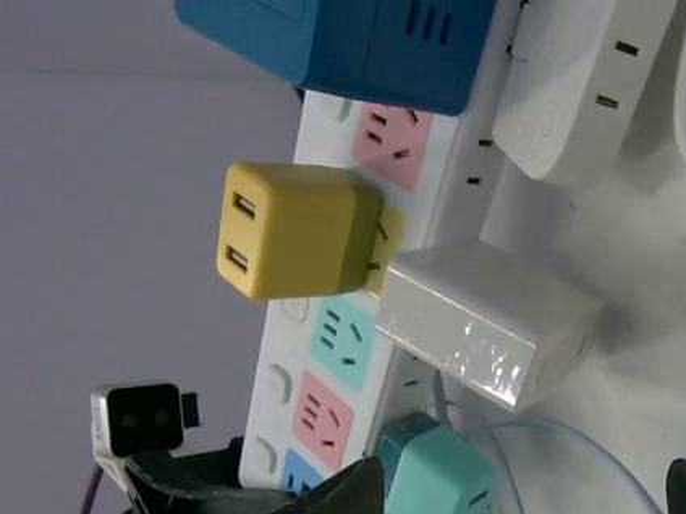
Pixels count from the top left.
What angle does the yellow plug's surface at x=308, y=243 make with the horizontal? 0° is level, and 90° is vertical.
70°

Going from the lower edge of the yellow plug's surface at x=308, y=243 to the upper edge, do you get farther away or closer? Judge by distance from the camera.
Closer

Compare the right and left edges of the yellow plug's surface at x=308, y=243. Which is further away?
Right

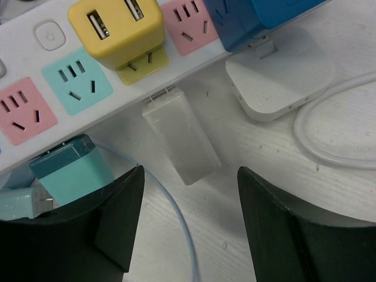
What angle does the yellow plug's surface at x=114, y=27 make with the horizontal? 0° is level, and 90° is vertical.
30°

